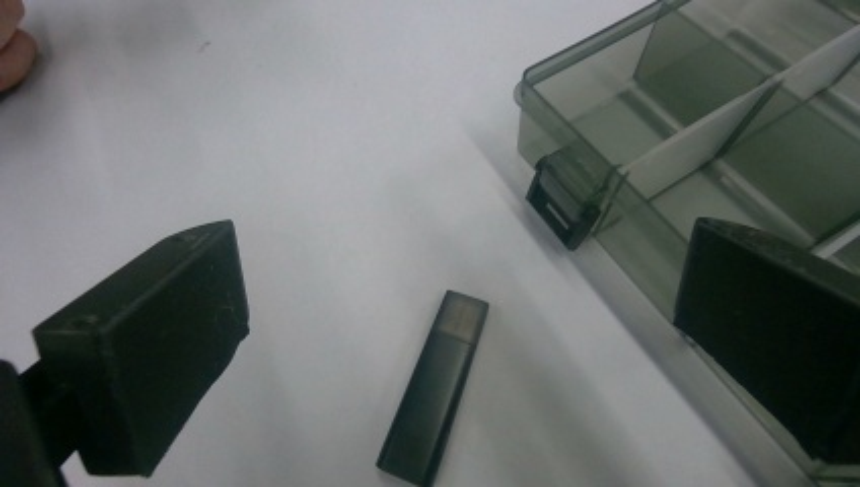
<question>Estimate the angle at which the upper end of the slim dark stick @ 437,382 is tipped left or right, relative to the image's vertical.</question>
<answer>right by 18 degrees</answer>
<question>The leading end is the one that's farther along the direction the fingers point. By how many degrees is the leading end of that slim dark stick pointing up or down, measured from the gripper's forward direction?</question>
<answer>up by 48 degrees</answer>
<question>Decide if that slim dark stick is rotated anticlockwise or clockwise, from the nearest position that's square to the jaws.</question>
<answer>clockwise</answer>
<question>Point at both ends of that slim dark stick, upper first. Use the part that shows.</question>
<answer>466,295 and 405,480</answer>
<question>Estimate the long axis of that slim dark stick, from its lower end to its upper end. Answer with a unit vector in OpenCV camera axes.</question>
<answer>(0.33, -0.86, 0.39)</answer>
